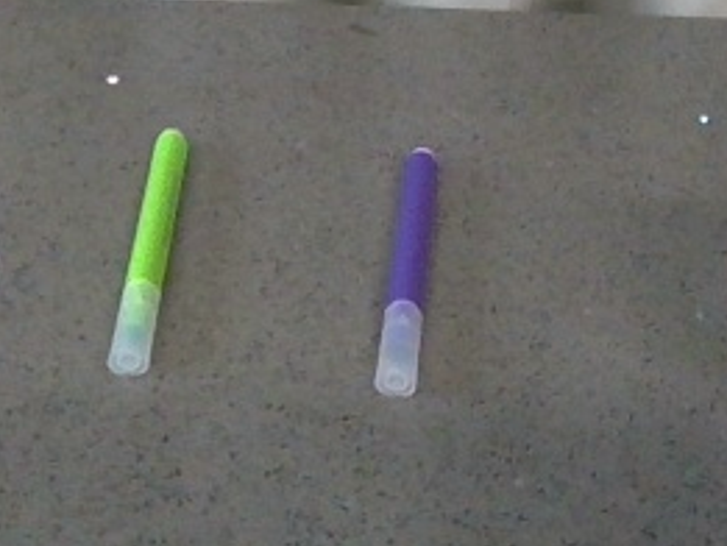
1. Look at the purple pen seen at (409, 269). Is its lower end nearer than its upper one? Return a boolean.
True
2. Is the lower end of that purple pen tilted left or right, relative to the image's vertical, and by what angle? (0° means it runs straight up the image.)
Left by 7°.
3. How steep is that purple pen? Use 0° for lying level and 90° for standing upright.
1°.
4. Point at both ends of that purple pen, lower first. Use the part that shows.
(394, 395) and (424, 148)
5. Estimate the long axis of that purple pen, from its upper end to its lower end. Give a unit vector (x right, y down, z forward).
(-0.13, 0.72, -0.69)
